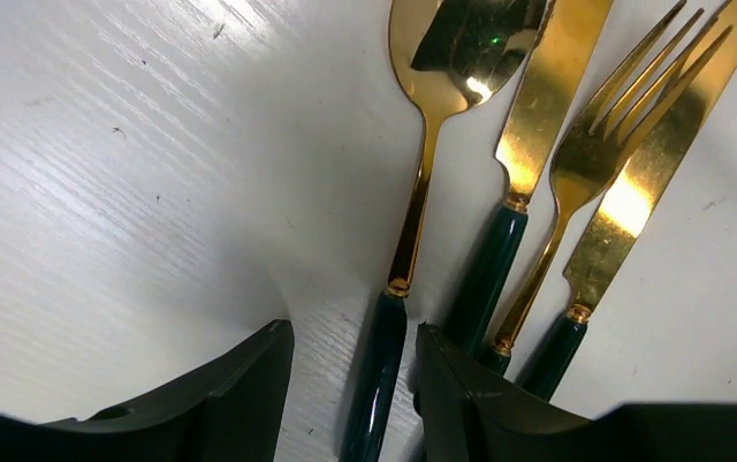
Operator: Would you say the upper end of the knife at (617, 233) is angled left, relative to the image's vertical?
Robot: no
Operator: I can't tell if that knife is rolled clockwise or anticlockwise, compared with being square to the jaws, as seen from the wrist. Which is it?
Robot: clockwise
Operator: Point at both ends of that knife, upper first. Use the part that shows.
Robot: (730, 28) and (531, 393)
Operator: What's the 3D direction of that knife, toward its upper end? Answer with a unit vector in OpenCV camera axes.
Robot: (0.34, -0.92, -0.21)
